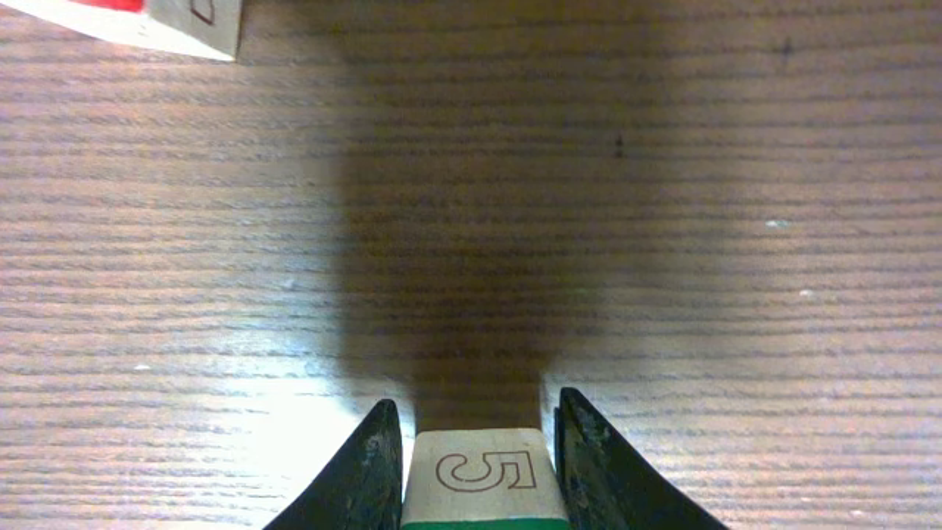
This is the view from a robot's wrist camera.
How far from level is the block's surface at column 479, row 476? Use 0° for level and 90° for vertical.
89°
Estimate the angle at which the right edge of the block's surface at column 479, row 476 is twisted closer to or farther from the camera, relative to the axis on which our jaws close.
1° closer to the camera
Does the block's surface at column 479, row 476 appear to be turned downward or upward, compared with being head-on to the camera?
upward
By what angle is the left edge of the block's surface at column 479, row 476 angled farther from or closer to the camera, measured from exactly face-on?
0°
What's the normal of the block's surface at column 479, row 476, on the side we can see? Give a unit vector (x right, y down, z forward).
[0.00, -0.98, -0.19]
